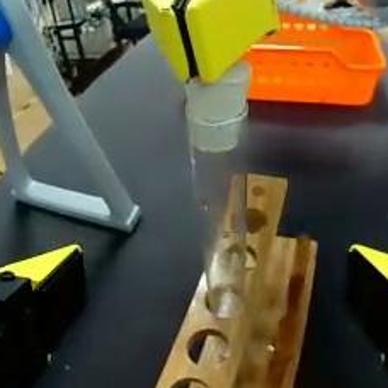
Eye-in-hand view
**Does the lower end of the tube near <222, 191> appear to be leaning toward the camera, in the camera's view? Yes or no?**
no

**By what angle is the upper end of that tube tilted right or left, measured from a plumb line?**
2 degrees right

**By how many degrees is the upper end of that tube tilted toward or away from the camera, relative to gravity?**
2 degrees away

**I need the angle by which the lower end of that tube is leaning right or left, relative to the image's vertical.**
4 degrees right

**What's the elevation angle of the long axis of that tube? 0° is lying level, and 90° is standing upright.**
87 degrees

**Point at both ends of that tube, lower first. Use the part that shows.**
<230, 317> and <214, 65>

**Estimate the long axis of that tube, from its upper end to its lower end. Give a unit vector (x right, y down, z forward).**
[0.10, 0.73, 0.68]

